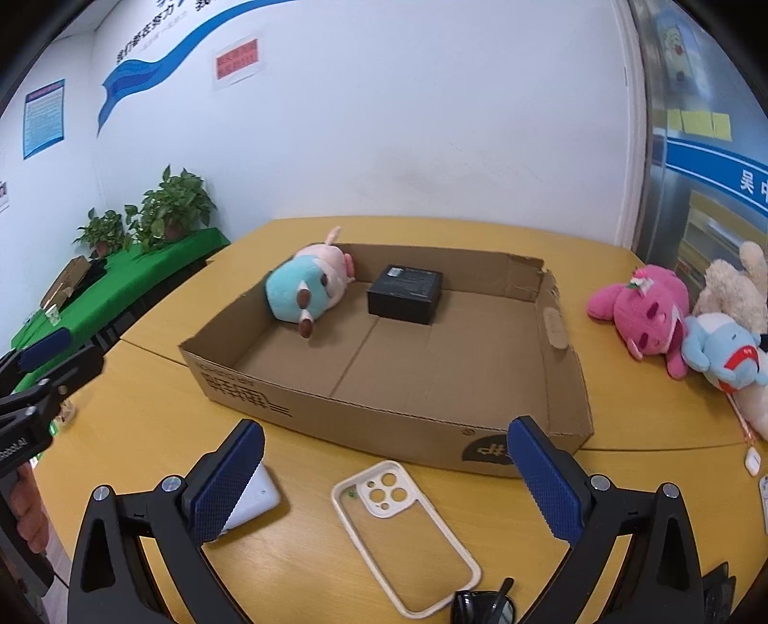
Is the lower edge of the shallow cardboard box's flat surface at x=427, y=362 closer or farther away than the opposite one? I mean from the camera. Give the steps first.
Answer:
Normal (right, down, forward): x=-0.06, y=-0.82, z=-0.56
Result: Closer.
